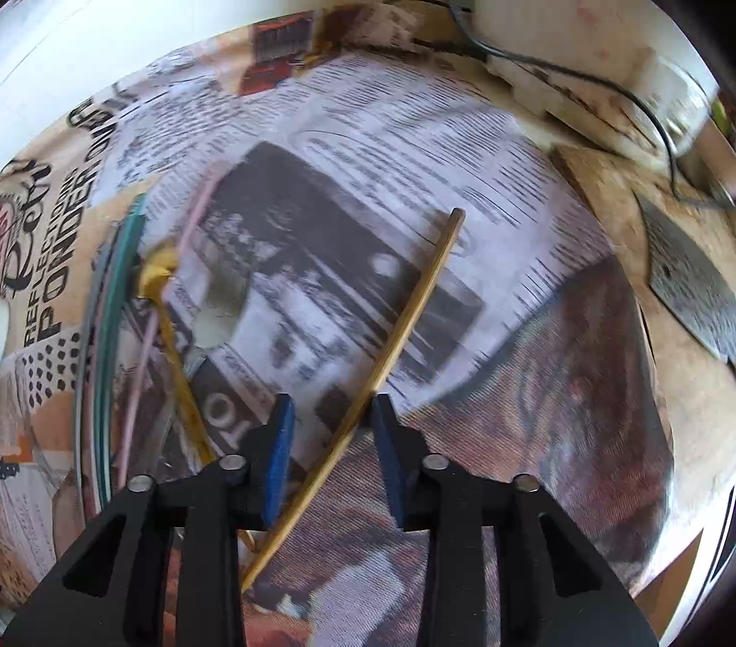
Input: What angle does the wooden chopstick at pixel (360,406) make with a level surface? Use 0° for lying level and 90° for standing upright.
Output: 0°
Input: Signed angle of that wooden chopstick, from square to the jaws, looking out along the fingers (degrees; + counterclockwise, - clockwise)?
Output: -33
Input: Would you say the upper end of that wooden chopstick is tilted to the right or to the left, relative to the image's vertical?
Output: right
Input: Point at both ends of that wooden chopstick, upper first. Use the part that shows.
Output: (461,209) and (239,588)
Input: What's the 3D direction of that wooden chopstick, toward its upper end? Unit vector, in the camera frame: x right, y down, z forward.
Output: (0.48, -0.84, 0.25)
